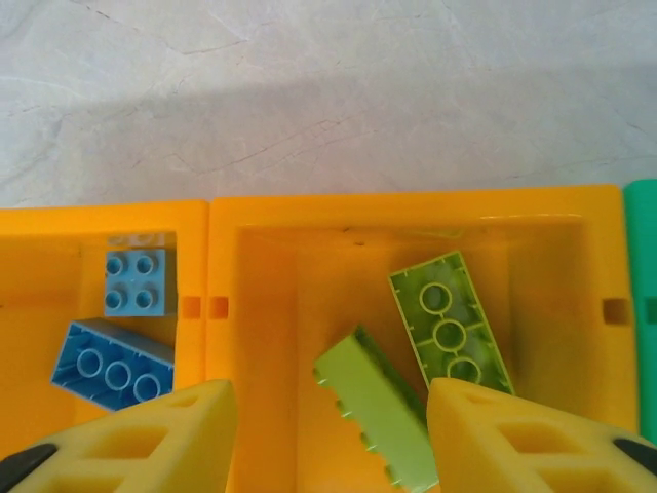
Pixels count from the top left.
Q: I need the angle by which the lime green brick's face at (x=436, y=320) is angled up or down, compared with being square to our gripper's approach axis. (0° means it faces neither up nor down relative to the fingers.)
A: 36° up
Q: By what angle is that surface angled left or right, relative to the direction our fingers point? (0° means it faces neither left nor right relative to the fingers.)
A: 15° left
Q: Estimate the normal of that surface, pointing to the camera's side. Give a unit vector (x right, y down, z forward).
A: [-0.22, -0.17, -0.96]
